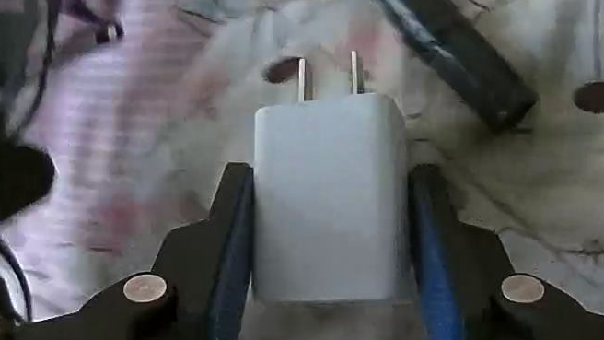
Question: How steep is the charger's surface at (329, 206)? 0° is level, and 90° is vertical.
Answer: 9°.

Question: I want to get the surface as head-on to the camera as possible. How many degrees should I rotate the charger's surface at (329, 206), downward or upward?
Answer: Turn it 8° down.

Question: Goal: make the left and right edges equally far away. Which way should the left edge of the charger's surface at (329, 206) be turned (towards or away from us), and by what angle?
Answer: Turn it 15° towards us.

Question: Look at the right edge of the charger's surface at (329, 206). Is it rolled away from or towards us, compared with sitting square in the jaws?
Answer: Towards.

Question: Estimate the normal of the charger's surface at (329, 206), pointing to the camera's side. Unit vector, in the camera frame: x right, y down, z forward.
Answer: (-0.30, -0.19, -0.94)

